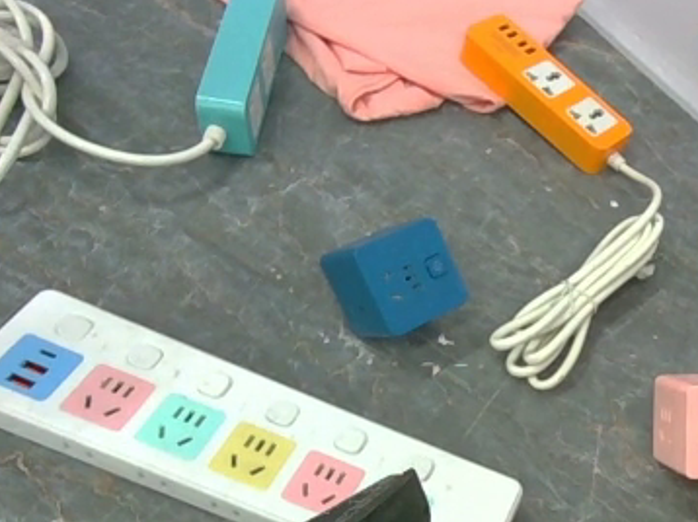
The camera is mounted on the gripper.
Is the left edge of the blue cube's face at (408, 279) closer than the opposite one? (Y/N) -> Y
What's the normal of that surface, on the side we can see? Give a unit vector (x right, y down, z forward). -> (0.35, -0.08, -0.93)
